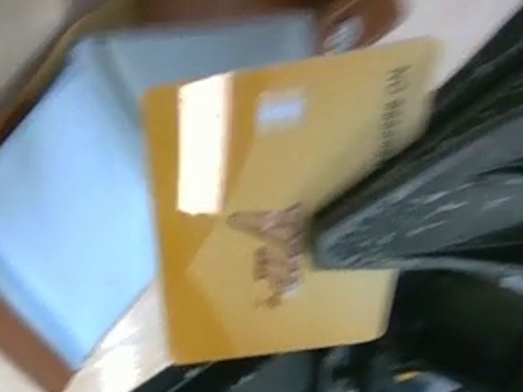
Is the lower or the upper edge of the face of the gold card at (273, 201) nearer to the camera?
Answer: Upper.
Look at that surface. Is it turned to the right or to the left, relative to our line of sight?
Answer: Right.
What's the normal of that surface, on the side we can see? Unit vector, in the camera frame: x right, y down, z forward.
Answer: x=0.19, y=0.54, z=-0.82
